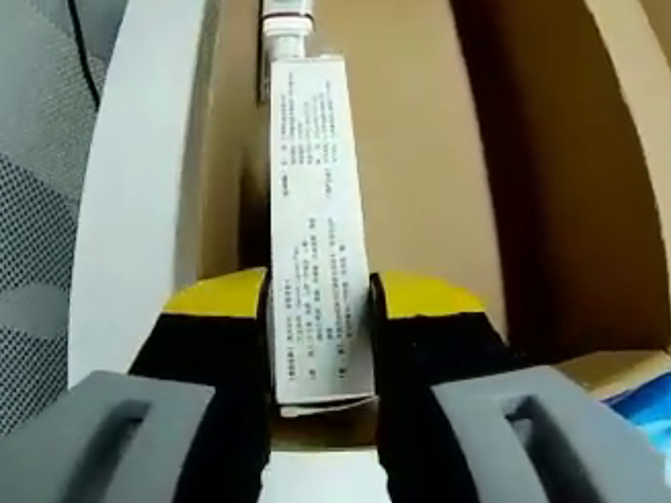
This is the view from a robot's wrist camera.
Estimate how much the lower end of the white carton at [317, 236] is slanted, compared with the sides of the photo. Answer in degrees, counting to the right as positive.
2

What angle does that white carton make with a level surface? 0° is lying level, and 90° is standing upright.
7°

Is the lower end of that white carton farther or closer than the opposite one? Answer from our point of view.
Closer

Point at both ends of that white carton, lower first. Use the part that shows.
[324, 413] and [311, 57]

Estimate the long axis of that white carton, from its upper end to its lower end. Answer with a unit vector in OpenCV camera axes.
[0.05, 0.96, -0.27]

